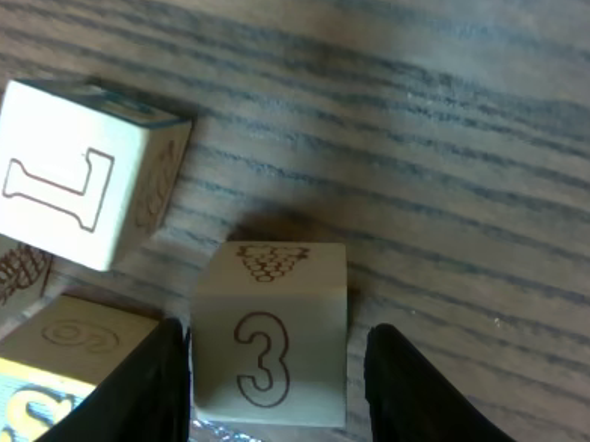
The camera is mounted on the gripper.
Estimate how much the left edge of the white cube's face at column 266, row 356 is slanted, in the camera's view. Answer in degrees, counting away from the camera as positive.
5

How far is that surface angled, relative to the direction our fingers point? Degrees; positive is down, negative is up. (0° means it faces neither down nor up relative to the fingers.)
-23

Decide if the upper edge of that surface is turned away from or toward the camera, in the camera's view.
toward

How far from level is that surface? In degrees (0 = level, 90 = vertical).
8 degrees

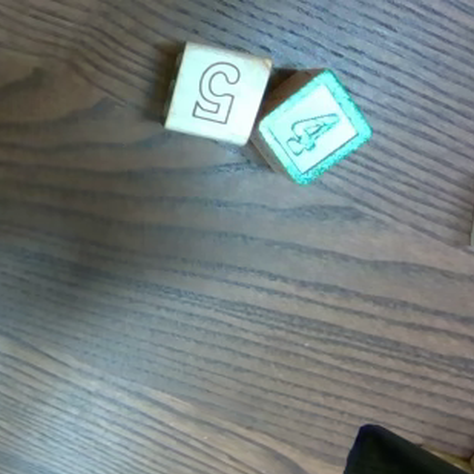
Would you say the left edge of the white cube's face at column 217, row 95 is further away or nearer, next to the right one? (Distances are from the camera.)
nearer

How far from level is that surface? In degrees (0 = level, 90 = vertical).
3 degrees

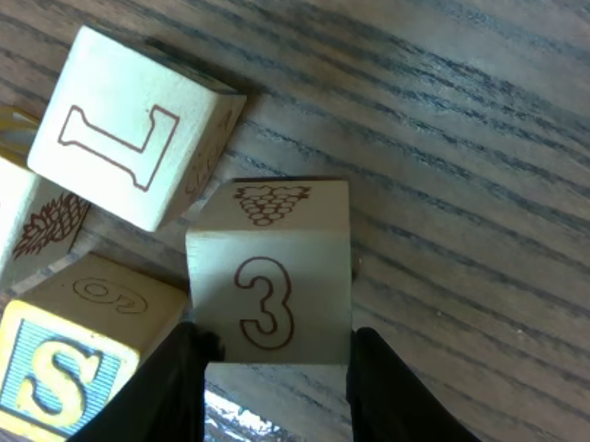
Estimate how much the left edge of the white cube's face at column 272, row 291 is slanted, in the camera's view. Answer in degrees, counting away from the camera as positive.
5

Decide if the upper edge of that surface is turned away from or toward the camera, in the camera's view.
toward

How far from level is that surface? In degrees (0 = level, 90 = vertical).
4 degrees

